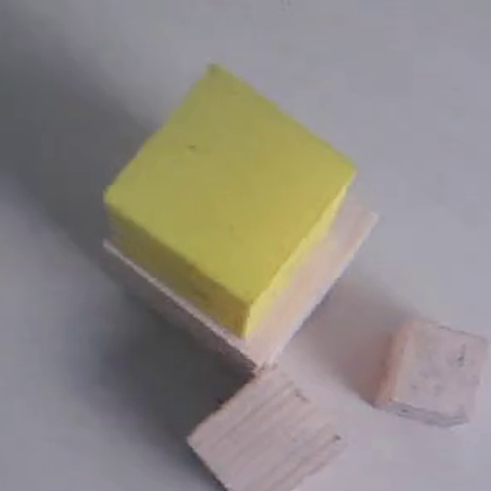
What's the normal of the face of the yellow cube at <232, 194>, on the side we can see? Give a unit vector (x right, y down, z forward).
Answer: x=0.02, y=-0.27, z=-0.96
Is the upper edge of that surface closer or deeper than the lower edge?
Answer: Deeper
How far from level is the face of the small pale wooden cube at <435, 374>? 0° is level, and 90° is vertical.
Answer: 1°
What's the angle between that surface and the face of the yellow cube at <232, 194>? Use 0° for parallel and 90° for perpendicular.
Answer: 1°
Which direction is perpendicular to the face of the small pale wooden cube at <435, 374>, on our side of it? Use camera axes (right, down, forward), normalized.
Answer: x=0.03, y=-0.26, z=-0.96
